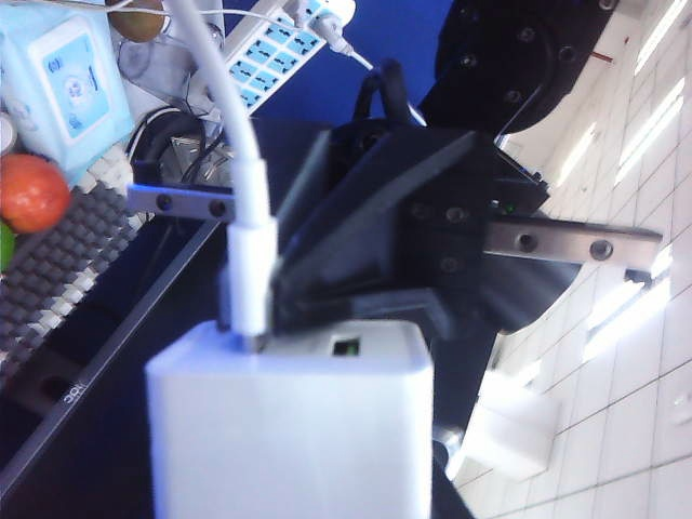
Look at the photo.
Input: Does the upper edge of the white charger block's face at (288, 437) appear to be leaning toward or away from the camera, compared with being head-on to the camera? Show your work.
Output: Normal (right, down, forward): [-0.03, 0.09, -1.00]
Result: toward
